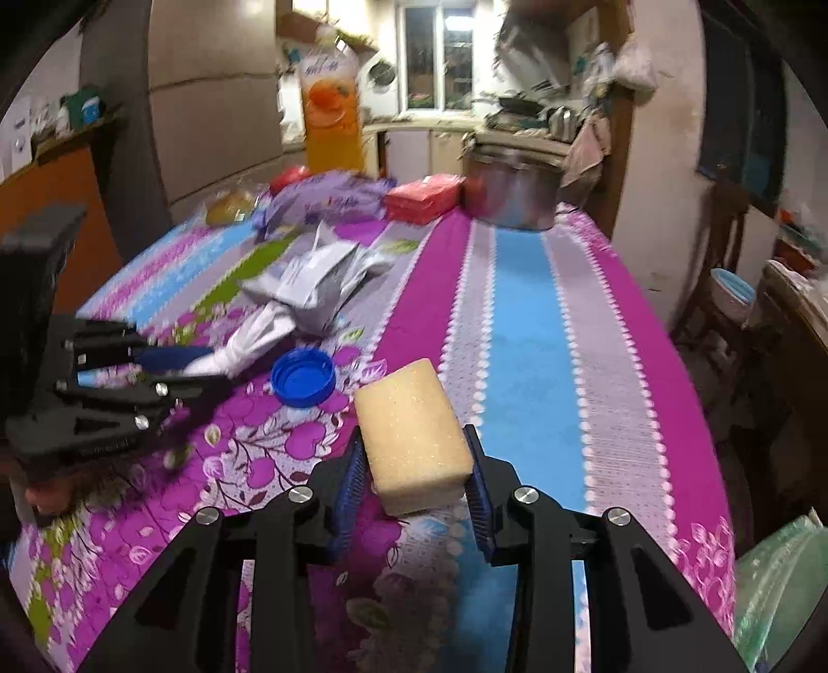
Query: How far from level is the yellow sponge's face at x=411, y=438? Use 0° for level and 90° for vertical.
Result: 12°
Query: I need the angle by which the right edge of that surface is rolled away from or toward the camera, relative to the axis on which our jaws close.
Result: 11° toward
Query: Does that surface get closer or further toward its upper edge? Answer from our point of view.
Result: Further
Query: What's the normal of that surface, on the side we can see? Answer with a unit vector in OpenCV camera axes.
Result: [-0.19, -0.67, -0.71]
